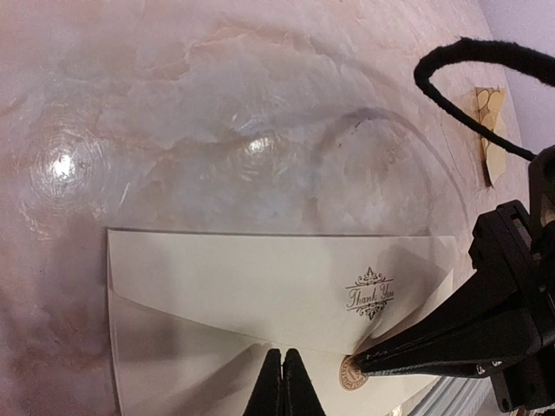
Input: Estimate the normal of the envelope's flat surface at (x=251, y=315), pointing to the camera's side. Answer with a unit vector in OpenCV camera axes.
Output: (0.57, -0.07, -0.82)
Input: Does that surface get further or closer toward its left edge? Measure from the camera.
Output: Closer.
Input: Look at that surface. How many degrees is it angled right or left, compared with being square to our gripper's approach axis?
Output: 39° right.
